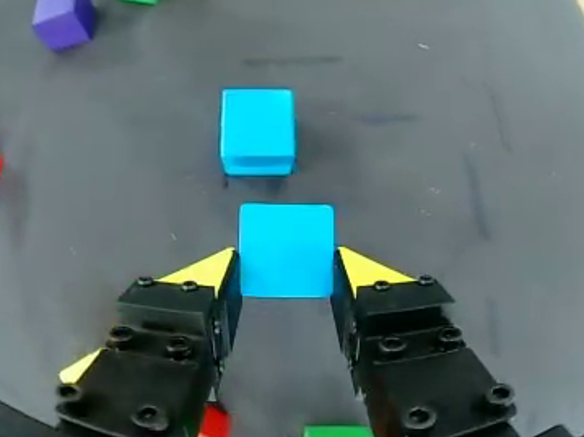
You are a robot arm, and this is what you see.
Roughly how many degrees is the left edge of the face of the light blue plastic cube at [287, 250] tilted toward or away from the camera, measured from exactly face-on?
Toward by 1 deg.

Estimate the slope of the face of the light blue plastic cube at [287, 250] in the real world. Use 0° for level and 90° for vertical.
4 deg.

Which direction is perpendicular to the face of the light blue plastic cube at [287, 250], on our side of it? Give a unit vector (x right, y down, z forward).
x=0.03, y=-0.06, z=-1.00

